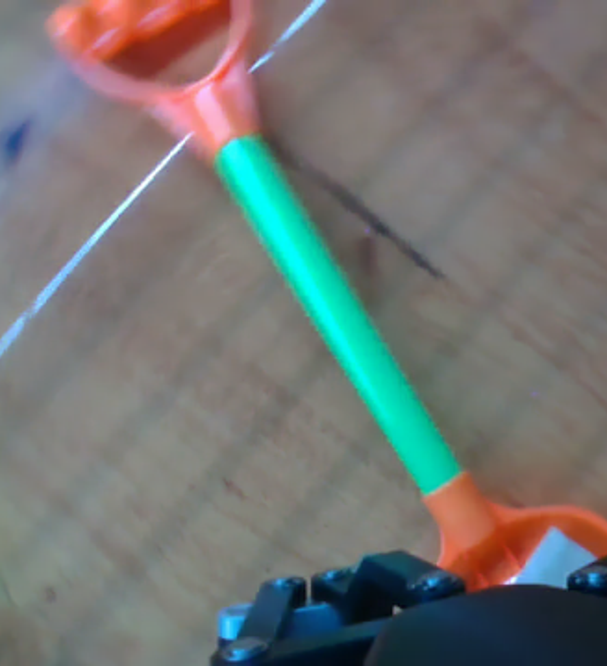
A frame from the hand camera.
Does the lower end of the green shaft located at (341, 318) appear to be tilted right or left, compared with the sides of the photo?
Right.
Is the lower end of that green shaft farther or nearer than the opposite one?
Nearer.
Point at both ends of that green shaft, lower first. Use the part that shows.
(444, 484) and (230, 142)
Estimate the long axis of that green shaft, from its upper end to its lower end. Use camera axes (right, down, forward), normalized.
[0.51, 0.85, -0.16]
